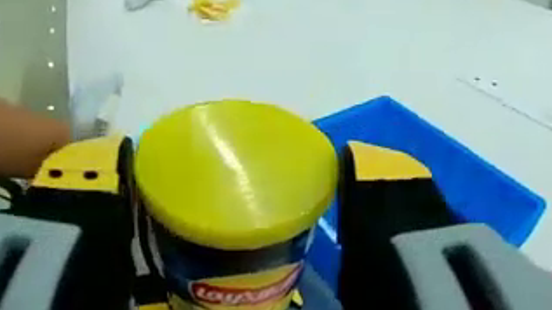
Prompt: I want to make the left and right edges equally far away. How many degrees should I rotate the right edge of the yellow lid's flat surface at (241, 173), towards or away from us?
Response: Turn it towards us by 5 deg.

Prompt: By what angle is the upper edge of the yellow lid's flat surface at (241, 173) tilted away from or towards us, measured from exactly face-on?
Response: Away by 39 deg.

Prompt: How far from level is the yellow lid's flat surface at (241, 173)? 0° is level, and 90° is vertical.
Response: 5 deg.

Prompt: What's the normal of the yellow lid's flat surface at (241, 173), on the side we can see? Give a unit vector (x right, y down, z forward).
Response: (0.12, -0.66, -0.74)

